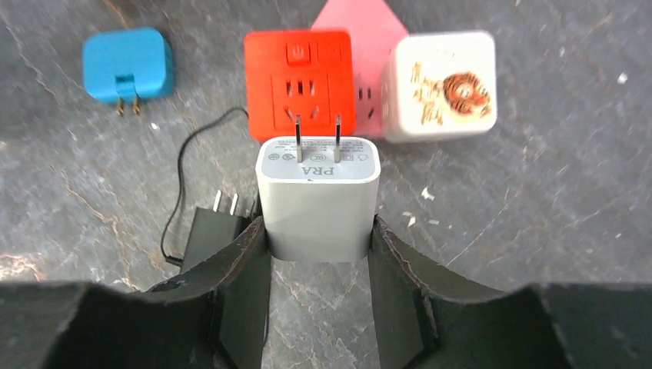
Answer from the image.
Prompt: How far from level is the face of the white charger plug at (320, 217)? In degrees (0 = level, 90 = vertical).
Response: 51 deg

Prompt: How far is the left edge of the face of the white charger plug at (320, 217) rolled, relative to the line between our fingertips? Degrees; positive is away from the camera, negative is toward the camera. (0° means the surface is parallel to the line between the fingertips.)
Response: -1

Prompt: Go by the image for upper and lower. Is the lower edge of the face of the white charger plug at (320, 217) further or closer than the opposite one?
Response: further

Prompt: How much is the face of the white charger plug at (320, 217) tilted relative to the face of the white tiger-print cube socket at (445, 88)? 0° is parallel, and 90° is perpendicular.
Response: 40 deg

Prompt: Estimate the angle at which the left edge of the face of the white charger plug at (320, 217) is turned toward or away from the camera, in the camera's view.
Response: 1 deg toward the camera

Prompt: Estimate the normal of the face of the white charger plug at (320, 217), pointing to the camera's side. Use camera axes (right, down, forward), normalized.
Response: x=0.02, y=0.66, z=-0.75

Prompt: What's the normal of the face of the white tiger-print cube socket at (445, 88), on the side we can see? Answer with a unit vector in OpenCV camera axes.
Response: x=0.05, y=0.02, z=-1.00

